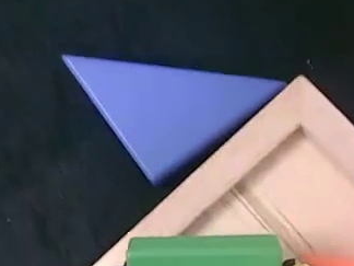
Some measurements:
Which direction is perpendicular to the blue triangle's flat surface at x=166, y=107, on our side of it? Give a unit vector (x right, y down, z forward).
(-0.08, -0.17, -0.98)
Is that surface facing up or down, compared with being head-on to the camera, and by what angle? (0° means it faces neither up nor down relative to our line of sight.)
Up by 13°.
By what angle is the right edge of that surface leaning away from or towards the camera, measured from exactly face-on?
Towards by 6°.
